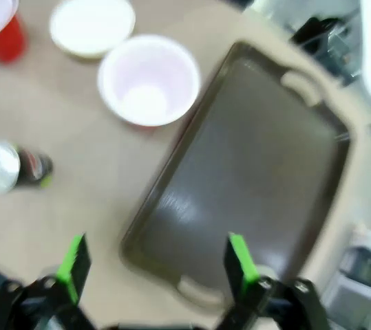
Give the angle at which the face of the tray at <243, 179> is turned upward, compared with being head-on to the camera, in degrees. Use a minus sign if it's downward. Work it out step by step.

Normal (right, down, forward): [0.23, -0.05, -0.97]
Result: 0

